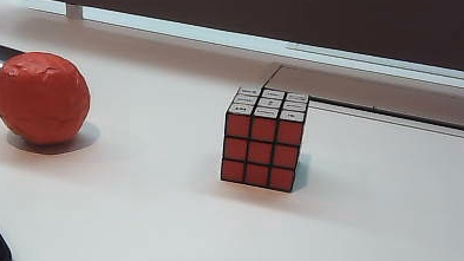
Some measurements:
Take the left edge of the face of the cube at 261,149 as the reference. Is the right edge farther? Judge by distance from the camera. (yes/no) no
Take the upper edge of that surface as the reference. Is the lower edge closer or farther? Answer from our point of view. farther
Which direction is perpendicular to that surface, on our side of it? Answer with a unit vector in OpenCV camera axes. x=-0.18, y=0.38, z=-0.91
